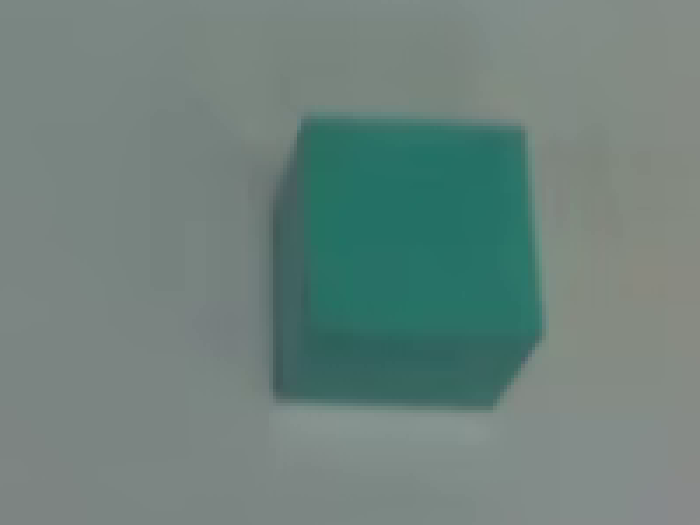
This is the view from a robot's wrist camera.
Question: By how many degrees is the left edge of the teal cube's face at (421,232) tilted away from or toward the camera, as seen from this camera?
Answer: Toward by 10 degrees.

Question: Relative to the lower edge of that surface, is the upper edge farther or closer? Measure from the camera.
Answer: Farther.

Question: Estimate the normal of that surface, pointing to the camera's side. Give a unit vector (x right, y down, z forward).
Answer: [0.12, -0.43, -0.90]

